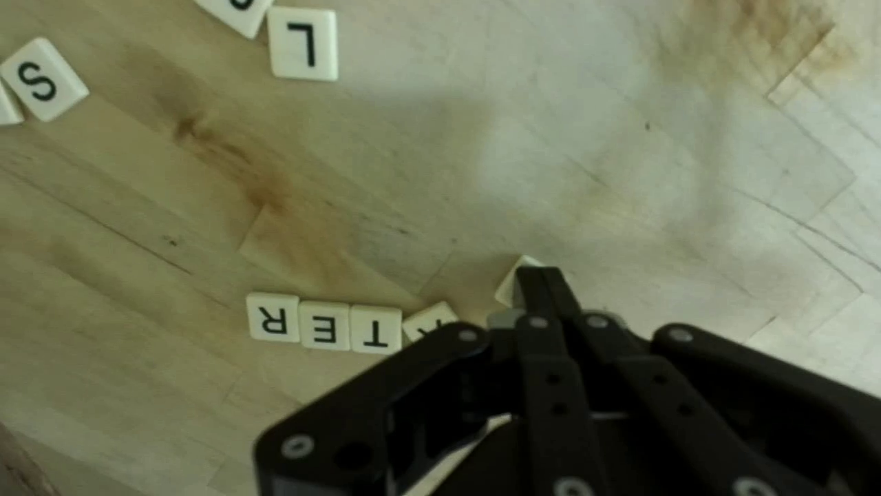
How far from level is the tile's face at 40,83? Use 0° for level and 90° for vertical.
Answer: 2 degrees
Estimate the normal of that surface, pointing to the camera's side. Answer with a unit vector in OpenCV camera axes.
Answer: (-0.04, 0.40, -0.91)
